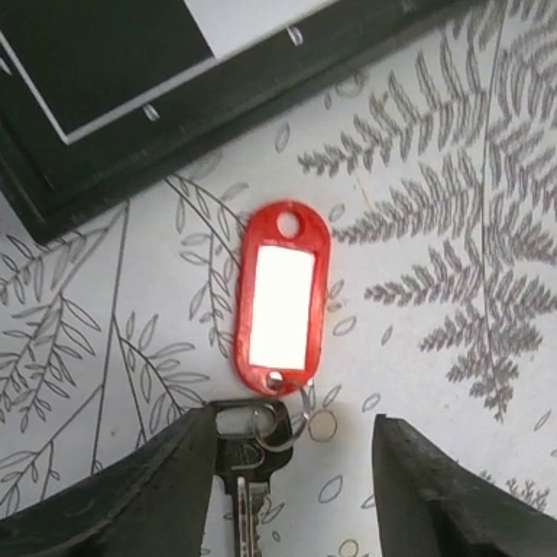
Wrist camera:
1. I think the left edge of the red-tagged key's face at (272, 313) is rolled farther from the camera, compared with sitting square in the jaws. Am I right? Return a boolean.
false
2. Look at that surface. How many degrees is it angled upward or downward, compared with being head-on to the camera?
downward by 3 degrees
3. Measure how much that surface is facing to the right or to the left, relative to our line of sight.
to the right by 14 degrees
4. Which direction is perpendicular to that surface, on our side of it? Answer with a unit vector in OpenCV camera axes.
(0.24, 0.00, -0.97)
